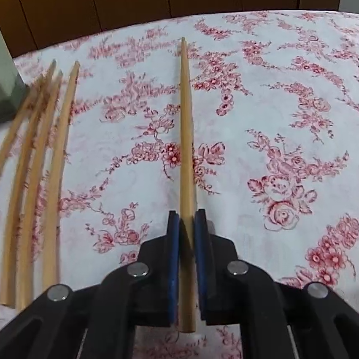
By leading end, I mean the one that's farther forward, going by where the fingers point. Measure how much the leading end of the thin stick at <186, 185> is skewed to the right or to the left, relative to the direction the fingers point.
1 degree left

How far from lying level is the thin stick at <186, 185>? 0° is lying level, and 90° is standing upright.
1 degree

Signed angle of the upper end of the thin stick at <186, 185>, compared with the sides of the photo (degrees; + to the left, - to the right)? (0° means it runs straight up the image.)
1

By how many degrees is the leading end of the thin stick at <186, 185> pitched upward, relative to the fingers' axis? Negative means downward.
35

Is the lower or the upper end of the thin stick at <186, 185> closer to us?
lower

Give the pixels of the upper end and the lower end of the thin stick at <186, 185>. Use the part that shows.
<185, 37> and <188, 332>

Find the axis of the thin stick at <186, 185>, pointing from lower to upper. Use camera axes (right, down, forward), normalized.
(0.01, -0.82, 0.57)

